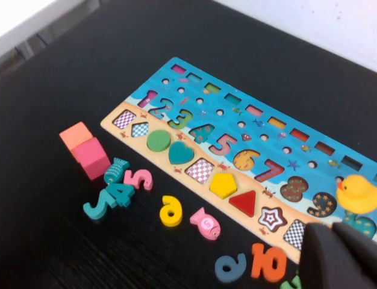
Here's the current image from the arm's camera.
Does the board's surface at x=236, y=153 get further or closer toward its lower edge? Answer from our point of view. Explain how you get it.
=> Normal (right, down, forward): (-0.05, -0.56, -0.83)
Result: Closer.
